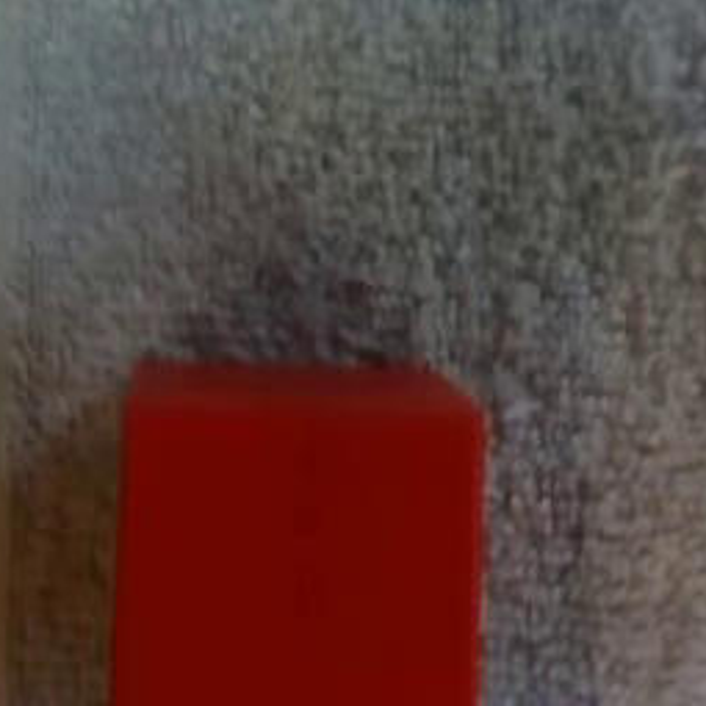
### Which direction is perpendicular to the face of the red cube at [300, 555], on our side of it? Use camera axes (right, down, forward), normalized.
[0.10, 0.06, -0.99]

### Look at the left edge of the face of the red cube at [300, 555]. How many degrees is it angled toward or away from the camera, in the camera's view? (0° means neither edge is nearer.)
4° toward

